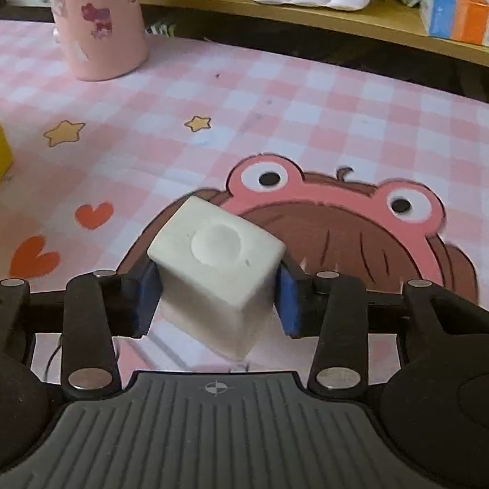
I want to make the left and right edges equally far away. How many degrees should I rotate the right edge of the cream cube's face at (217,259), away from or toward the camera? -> turn it away from the camera by 6 degrees
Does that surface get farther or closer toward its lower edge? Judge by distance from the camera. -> closer
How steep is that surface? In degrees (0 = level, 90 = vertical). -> 10 degrees
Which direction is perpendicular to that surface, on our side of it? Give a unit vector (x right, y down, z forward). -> x=-0.05, y=-0.45, z=-0.89
